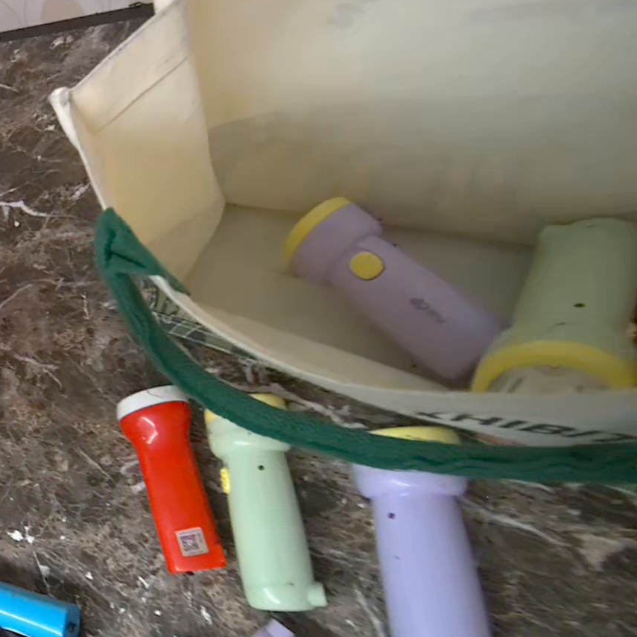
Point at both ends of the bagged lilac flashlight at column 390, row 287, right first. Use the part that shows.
column 492, row 367 and column 302, row 218

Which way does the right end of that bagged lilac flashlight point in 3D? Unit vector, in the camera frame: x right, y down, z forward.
(0.66, 0.70, -0.28)

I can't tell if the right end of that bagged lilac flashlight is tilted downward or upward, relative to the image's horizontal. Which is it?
Down.

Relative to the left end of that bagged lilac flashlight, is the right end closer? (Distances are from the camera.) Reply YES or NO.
YES

